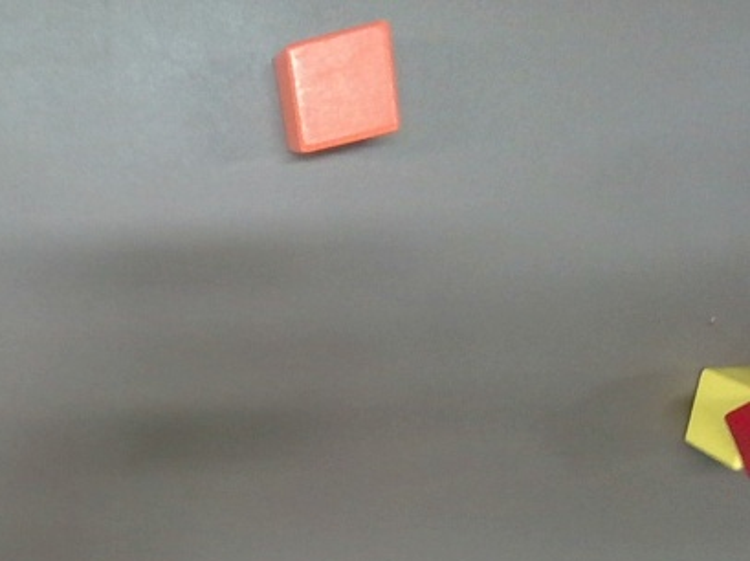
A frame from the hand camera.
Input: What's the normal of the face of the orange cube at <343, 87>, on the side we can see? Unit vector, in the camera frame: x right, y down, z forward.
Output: [0.22, 0.17, -0.96]
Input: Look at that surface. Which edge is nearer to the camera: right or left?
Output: Left
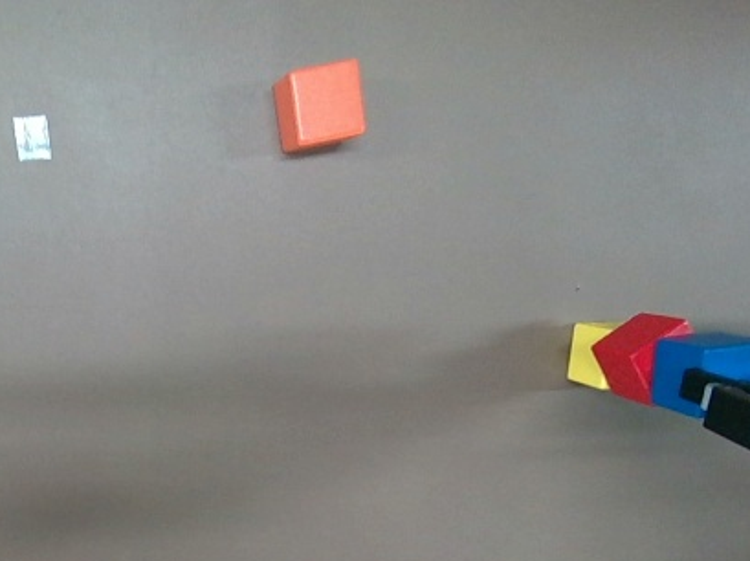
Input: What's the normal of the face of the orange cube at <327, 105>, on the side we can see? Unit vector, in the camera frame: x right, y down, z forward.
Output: [0.33, 0.07, -0.94]
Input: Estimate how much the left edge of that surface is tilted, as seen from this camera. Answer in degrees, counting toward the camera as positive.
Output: 16
